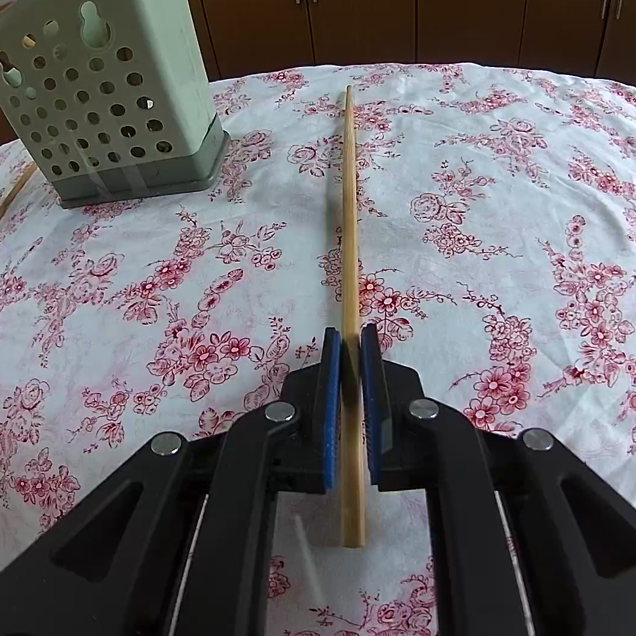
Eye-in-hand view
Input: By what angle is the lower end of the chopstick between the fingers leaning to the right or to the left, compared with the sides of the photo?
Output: 0 degrees.
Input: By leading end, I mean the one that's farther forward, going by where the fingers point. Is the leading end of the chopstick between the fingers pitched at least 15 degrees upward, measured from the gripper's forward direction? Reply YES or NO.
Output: YES
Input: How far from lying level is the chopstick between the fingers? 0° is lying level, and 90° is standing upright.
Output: 1 degree.
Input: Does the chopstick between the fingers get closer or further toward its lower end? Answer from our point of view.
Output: Closer.
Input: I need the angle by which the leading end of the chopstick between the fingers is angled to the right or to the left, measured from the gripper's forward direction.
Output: To the left by 1 degree.
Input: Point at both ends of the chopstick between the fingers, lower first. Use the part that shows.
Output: (353, 547) and (349, 86)
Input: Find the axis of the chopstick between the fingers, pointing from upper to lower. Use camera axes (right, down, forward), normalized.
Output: [-0.04, 0.88, -0.48]
